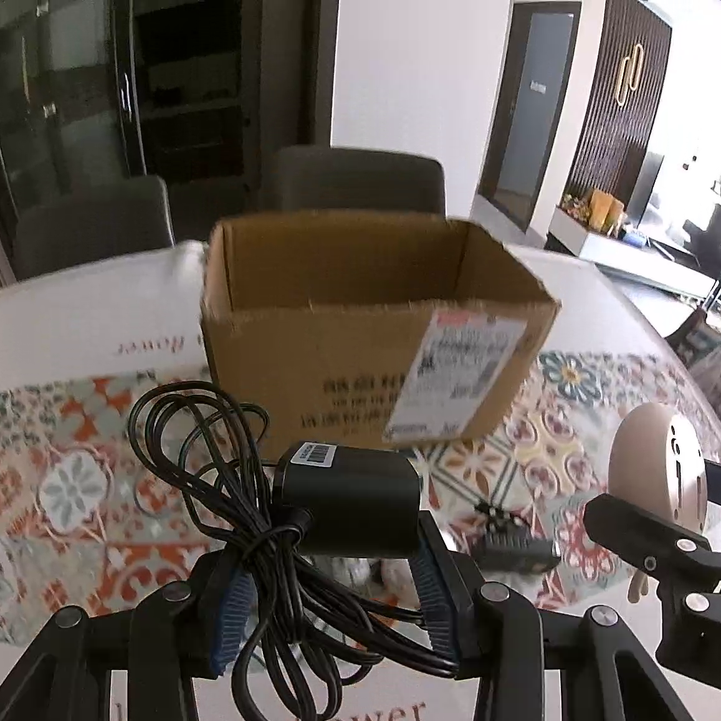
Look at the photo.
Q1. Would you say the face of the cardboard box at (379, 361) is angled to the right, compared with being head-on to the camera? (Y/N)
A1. Y

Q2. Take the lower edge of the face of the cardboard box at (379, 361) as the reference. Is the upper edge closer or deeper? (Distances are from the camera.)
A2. Closer

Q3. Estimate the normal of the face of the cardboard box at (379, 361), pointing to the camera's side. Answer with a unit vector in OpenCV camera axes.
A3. (0.22, 0.68, -0.70)

